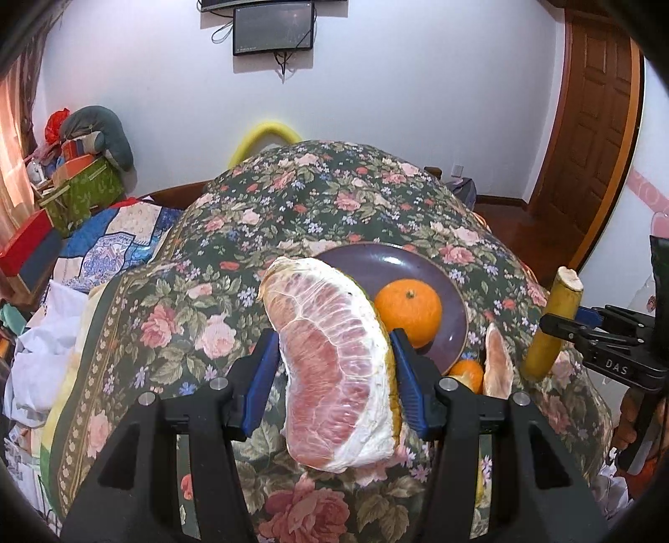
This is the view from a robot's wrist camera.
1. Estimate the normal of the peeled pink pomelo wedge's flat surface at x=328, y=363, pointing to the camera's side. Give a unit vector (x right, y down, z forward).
[-0.37, -0.52, -0.77]
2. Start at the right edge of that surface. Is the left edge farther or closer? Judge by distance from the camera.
farther
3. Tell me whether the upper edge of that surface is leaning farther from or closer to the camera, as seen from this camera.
farther
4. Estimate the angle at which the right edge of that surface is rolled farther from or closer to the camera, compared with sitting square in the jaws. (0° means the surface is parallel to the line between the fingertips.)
22 degrees closer
